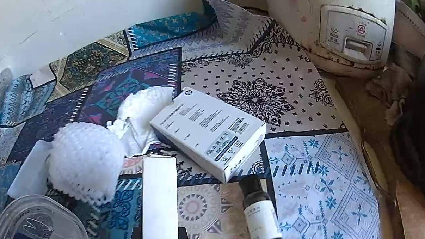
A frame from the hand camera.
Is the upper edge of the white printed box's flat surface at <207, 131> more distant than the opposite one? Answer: yep
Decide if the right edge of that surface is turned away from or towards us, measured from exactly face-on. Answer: towards
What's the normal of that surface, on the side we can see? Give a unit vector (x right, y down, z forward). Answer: x=-0.15, y=-0.67, z=-0.72
